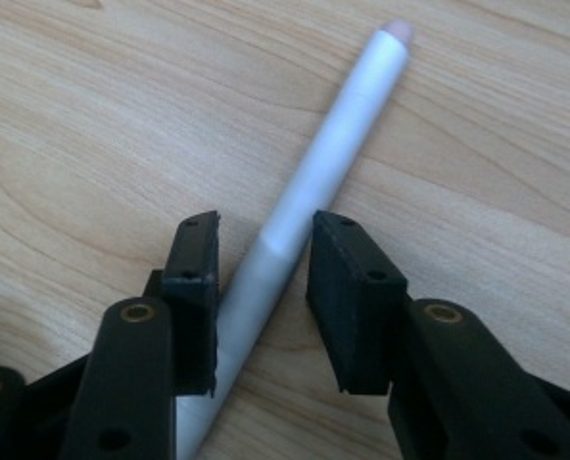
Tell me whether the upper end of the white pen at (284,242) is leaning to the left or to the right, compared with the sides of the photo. Right
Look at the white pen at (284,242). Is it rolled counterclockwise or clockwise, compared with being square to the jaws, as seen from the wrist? CW
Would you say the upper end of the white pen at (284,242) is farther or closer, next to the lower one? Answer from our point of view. Farther
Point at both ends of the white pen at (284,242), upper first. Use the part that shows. (397,19) and (176,456)
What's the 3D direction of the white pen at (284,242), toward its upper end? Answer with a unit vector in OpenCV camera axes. [0.44, -0.87, 0.21]
